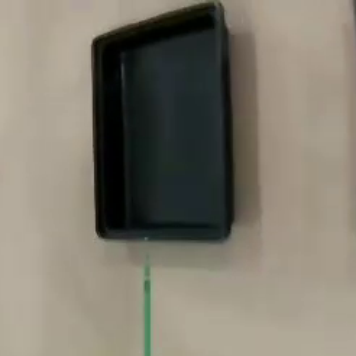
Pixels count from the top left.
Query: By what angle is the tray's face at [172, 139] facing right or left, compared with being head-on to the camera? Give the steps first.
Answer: Normal (right, down, forward): (-0.61, -0.05, -0.79)
Result: Left by 38°
